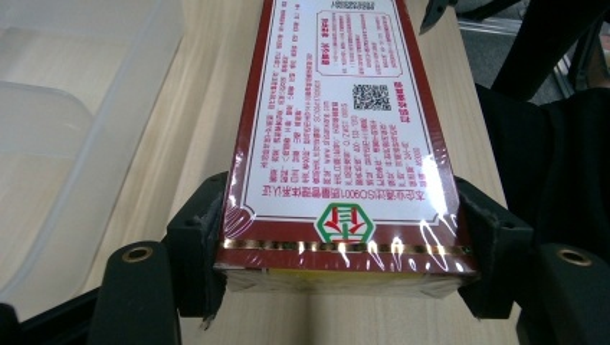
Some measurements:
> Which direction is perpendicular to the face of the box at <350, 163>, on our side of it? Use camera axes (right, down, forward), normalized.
x=0.01, y=-0.52, z=-0.86
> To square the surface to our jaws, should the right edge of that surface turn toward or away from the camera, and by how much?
turn it 1 degree toward the camera
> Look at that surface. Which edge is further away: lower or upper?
upper
